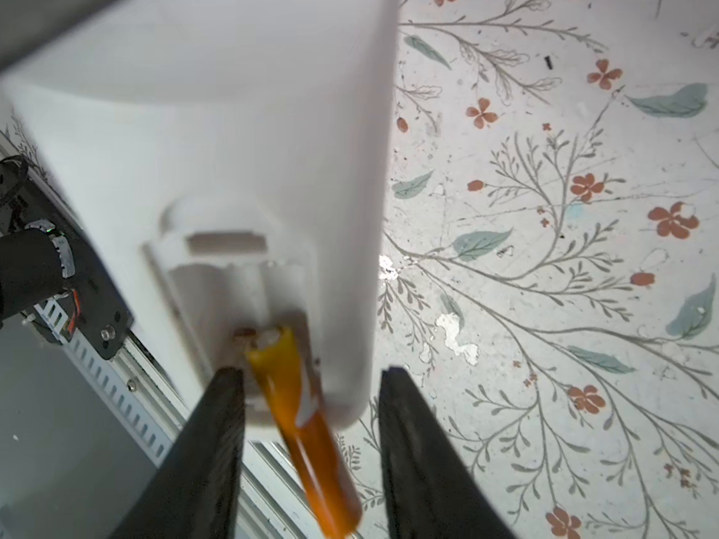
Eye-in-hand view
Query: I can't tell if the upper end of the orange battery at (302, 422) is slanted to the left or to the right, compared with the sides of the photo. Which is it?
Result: to the left
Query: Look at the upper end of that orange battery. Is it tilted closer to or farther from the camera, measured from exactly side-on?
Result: closer to the camera
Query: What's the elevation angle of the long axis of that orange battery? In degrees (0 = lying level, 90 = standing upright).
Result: 12°
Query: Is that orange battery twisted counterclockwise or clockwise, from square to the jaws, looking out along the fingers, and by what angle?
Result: counterclockwise by 20°
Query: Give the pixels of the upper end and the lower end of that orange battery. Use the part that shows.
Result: (264, 330) and (348, 535)
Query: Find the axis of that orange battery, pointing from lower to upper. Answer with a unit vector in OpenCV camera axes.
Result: x=-0.29, y=-0.82, z=-0.49
